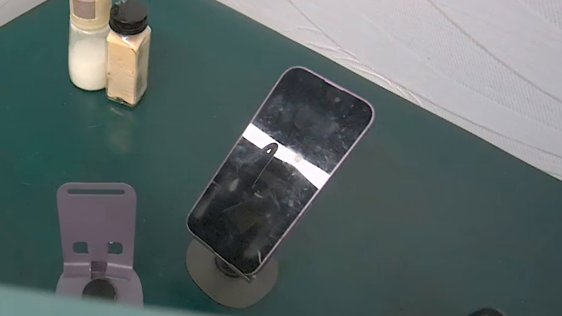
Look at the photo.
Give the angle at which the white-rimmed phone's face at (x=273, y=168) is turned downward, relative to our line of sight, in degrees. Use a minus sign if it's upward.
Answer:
-5
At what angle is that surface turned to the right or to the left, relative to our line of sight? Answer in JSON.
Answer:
{"direction": "left", "degrees": 8}
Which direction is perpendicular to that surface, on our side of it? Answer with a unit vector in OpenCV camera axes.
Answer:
[-0.13, -0.11, -0.98]
